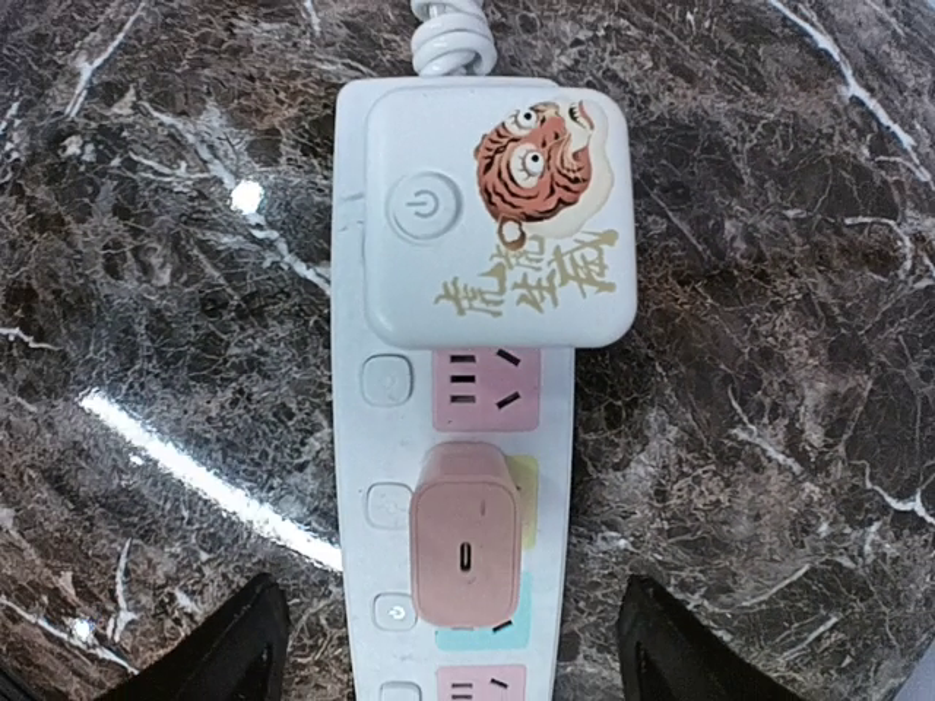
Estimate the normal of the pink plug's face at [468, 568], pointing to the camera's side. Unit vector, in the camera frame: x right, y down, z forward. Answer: (0.02, 0.03, -1.00)
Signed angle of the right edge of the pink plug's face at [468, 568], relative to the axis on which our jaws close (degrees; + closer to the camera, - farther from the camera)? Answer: 0
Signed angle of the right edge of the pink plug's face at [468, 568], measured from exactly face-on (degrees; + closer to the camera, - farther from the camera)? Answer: -2
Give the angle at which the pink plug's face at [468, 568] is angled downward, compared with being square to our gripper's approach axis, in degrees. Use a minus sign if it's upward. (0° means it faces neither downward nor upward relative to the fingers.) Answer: -24
